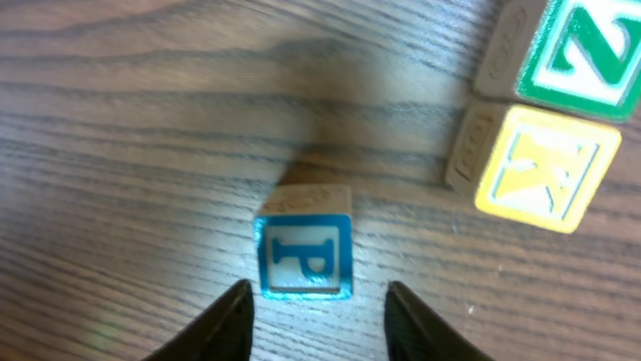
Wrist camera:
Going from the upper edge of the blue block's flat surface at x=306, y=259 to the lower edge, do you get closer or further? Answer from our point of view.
Further.
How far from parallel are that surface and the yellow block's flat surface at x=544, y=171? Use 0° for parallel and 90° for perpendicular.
10 deg.
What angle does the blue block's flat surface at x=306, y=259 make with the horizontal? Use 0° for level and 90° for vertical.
10 deg.
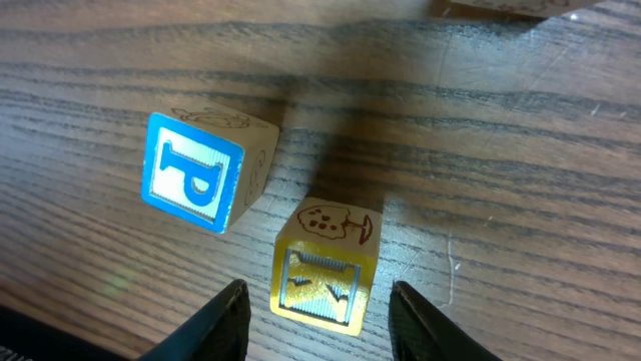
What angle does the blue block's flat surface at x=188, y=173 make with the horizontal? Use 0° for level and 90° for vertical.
1 deg.
